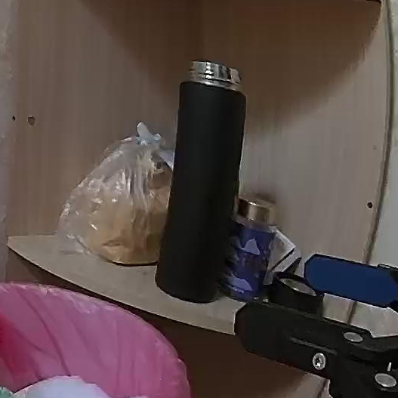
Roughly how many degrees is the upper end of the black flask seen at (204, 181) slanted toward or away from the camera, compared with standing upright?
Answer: 0°
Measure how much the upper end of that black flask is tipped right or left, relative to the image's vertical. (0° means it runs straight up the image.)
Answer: 7° right
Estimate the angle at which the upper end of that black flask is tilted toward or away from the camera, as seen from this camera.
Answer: 6° toward
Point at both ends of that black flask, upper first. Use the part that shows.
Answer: (212, 62) and (183, 300)
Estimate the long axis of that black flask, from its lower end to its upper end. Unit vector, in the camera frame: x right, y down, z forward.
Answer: [0.18, -0.97, -0.14]
